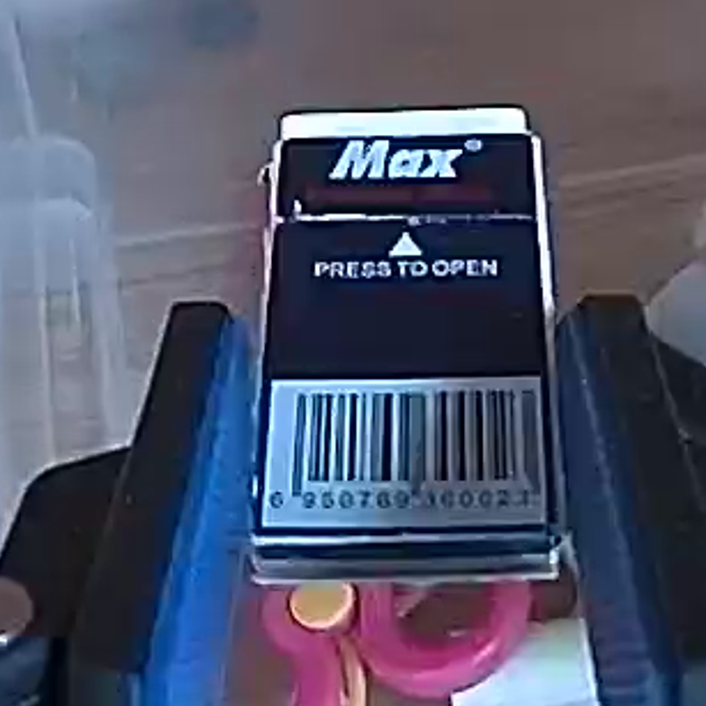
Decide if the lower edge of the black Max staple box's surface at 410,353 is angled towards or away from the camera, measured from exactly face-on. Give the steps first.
Normal (right, down, forward): [-0.06, -0.52, -0.85]
Result: Towards the camera.

